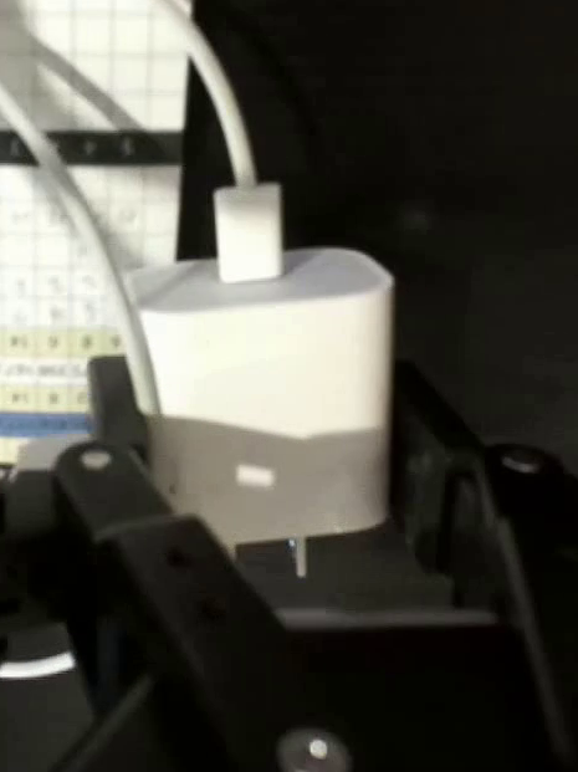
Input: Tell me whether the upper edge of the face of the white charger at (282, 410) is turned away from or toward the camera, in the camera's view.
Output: toward the camera
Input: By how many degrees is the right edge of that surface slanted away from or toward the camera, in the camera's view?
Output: away from the camera by 10°
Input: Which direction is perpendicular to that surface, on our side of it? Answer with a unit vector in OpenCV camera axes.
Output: (0.18, 0.30, -0.94)
